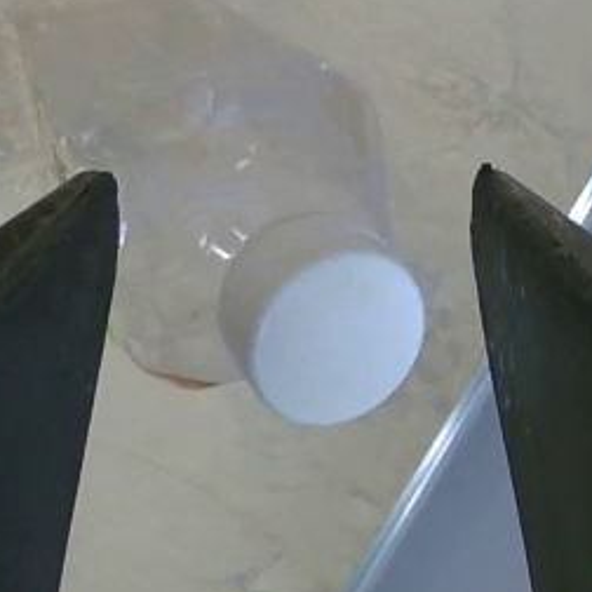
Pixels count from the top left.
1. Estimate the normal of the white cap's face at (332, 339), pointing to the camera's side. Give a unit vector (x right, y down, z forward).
[0.33, 0.39, -0.86]
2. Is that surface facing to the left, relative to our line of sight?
nope
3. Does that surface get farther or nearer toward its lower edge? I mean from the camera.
farther
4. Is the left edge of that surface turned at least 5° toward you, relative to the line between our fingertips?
yep
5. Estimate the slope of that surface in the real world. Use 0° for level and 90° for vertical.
3°
